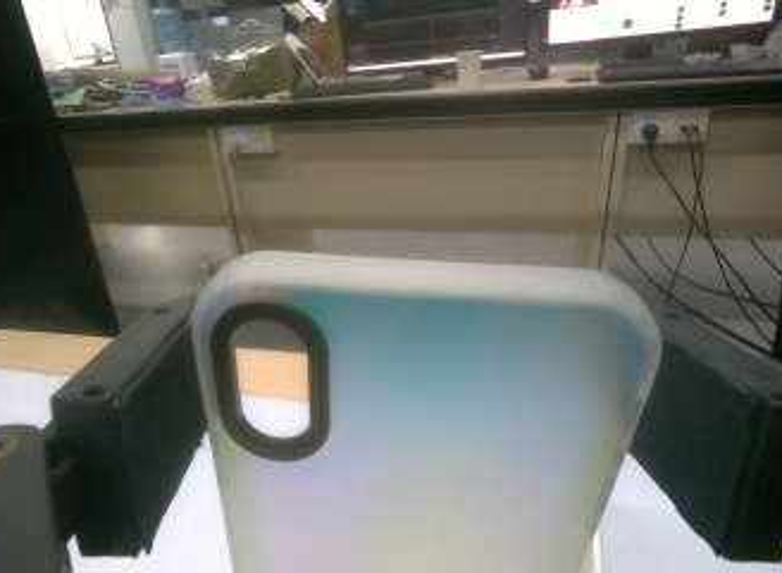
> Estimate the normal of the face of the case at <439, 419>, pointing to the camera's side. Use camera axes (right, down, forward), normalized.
[0.01, 0.42, -0.91]
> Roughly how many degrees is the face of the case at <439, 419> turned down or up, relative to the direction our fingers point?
7 deg down
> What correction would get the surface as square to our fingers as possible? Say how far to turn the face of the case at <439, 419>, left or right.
turn it 3 deg right
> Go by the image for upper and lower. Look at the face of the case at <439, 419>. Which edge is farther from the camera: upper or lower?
lower
